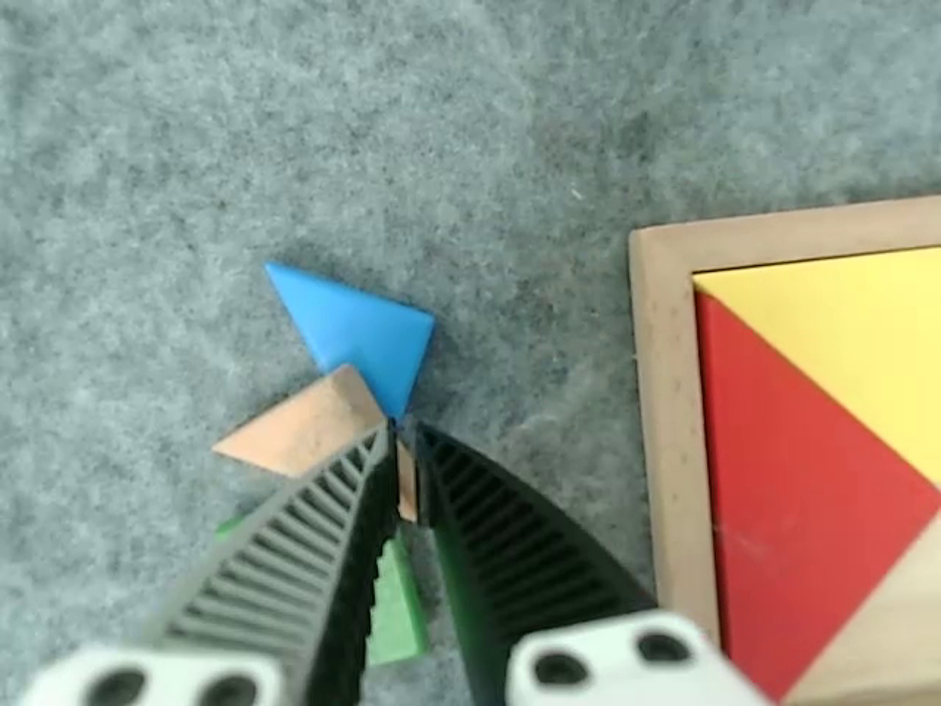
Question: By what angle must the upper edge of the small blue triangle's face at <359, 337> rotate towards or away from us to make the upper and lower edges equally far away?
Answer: turn it away from us by 4°

